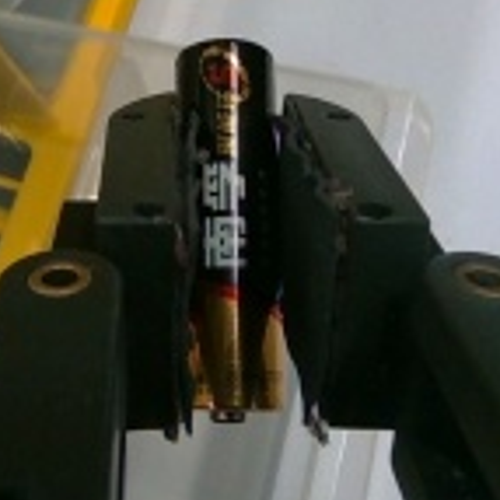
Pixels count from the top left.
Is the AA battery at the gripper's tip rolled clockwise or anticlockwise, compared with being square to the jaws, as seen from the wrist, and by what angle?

0°.

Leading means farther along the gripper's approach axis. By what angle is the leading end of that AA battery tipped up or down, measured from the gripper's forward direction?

Up by 51°.

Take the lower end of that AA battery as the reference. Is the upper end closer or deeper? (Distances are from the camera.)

Deeper.

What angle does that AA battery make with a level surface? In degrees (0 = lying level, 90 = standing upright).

2°.

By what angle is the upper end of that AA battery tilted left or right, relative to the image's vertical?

Left by 2°.

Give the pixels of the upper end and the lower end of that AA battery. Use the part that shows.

column 223, row 39 and column 235, row 421

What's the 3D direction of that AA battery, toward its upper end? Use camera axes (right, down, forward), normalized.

[-0.03, -0.97, 0.23]

